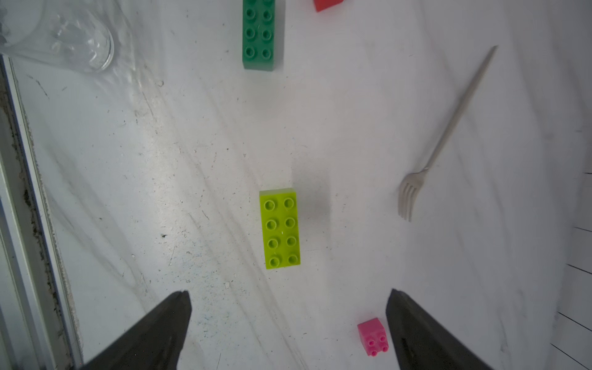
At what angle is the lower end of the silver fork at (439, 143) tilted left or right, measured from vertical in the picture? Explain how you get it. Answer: Ends: lower (396, 214); upper (498, 46)
Result: 31° left
